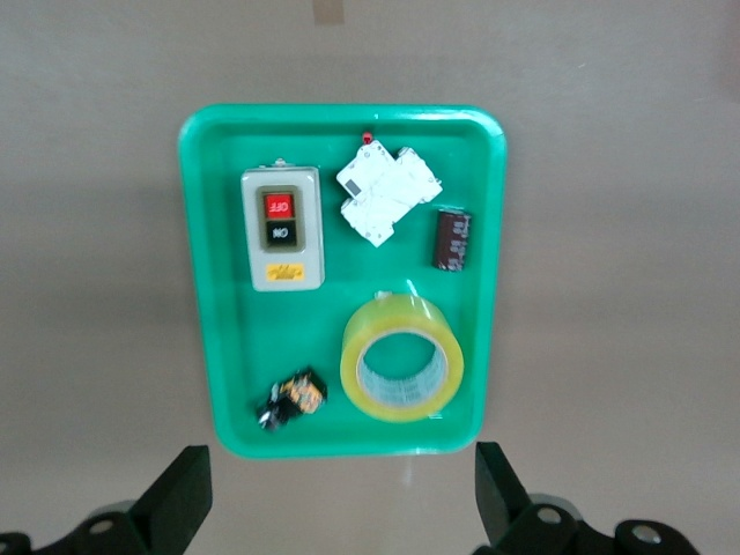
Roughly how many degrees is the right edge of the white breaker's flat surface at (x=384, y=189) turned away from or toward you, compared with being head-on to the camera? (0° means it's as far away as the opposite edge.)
Away from me by 5°.
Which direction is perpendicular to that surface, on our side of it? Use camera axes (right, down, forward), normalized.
[0.05, 0.30, -0.95]
